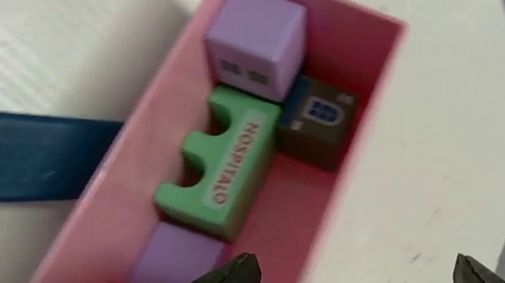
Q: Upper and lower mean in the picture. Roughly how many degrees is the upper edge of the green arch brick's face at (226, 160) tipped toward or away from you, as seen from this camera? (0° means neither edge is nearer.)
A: 25 degrees away from me
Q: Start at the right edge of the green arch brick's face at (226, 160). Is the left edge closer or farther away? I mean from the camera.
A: Farther away
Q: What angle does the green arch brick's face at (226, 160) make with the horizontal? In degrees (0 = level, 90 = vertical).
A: 50 degrees
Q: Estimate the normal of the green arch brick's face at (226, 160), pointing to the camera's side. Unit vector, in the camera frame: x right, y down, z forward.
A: x=-0.09, y=-0.45, z=-0.89
